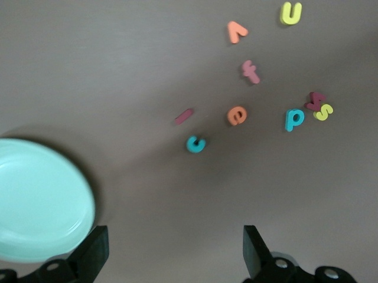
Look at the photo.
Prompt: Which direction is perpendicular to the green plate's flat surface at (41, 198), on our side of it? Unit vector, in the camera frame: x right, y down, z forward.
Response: (0.05, 0.31, -0.95)

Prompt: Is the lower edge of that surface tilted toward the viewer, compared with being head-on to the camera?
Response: No.

